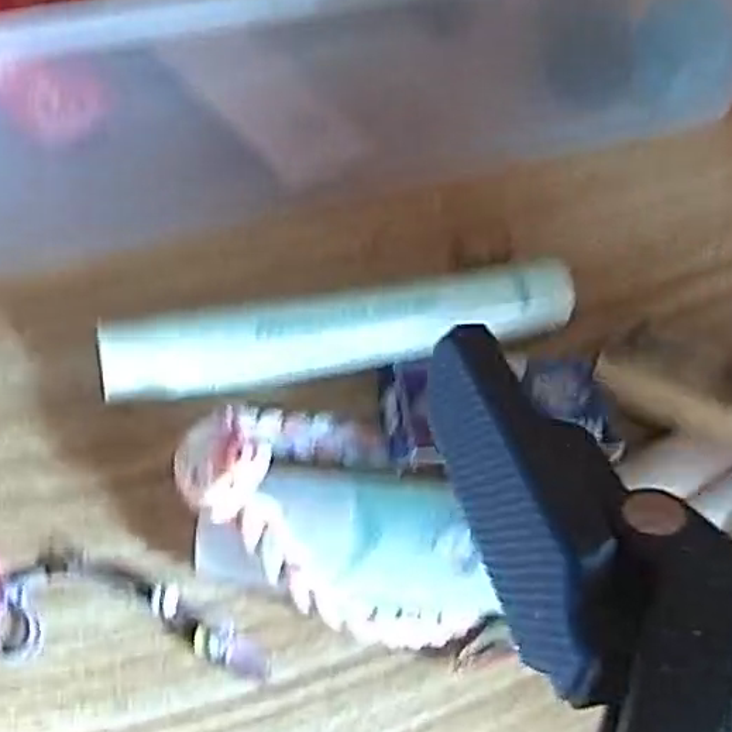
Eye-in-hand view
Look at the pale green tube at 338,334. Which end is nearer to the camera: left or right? The left end.
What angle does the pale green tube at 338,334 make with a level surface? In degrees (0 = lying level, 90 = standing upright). 1 degree.
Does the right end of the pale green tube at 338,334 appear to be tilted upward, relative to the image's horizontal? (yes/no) Yes.
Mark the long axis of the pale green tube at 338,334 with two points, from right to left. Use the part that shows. 574,282 and 100,374
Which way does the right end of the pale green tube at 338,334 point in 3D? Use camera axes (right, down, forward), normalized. [0.93, -0.19, 0.33]
